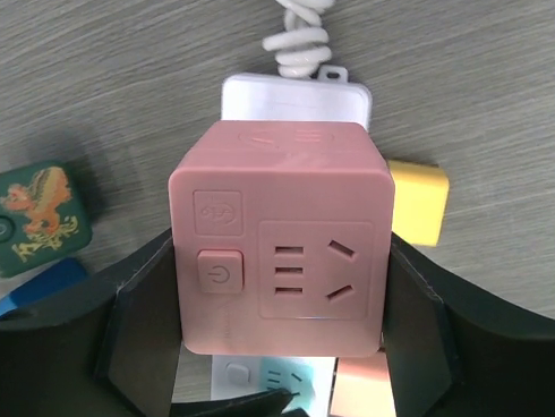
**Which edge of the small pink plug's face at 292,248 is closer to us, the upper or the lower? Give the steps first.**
Normal (right, down, forward): x=-0.05, y=0.40, z=-0.92
Result: Upper.

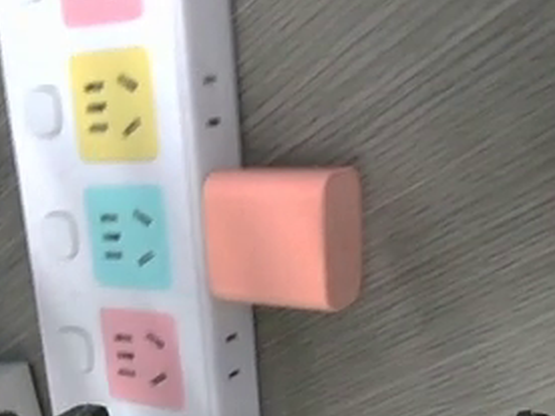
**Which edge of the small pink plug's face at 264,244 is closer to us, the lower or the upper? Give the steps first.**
Normal (right, down, forward): x=-0.51, y=0.14, z=-0.85
Result: Upper.

